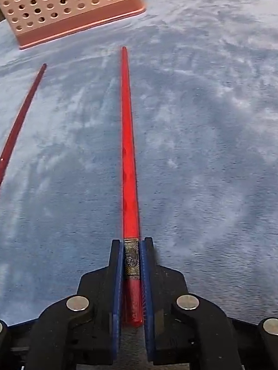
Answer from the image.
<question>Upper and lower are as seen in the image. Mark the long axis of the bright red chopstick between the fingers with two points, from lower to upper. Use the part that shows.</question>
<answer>(135, 327) and (123, 46)</answer>
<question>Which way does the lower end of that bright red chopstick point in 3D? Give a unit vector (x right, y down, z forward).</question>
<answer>(0.05, 0.78, -0.62)</answer>
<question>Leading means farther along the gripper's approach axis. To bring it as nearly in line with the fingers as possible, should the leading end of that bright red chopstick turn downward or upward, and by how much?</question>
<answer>Turn it 36° downward</answer>
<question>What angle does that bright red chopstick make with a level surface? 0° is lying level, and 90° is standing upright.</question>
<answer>2°</answer>
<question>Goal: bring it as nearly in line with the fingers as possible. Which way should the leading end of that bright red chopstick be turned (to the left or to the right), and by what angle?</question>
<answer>Turn it 3° to the right</answer>
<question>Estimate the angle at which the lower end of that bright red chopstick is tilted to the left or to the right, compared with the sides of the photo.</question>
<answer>2° to the right</answer>
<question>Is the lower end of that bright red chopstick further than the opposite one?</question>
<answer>No</answer>
